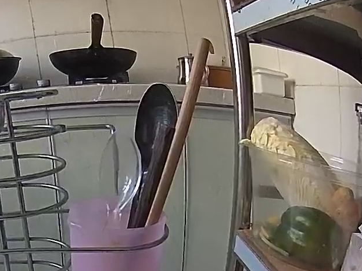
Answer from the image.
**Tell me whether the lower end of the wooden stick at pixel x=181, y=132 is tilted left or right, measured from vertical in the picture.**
left

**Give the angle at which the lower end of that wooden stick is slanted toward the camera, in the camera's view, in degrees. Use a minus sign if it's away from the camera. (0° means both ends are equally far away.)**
8

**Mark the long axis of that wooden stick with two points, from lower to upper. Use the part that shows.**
x=150, y=225 and x=205, y=38

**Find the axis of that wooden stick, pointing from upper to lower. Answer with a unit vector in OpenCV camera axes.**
[-0.32, 0.94, -0.12]

